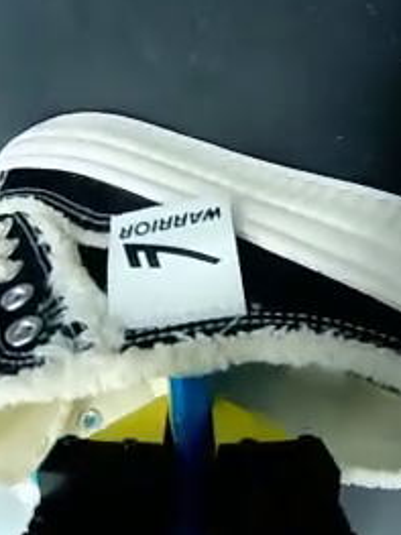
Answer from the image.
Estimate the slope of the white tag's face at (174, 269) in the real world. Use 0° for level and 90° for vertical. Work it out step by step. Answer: Normal (right, down, forward): (-0.18, -0.47, -0.87)
Up: (-0.61, 0.59, -0.54)
Result: 73°
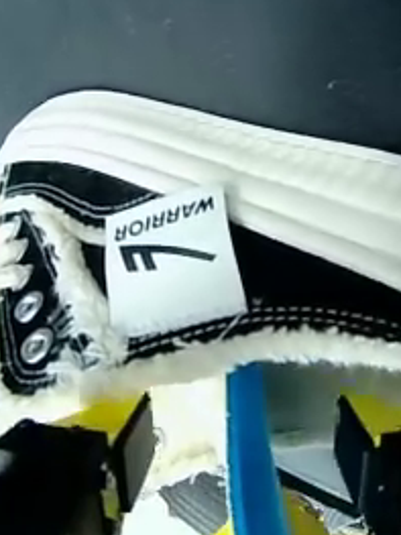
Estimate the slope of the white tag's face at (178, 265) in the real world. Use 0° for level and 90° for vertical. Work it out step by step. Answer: Normal (right, down, forward): (-0.41, -0.33, -0.85)
Up: (-0.58, 0.72, -0.39)
Result: 71°
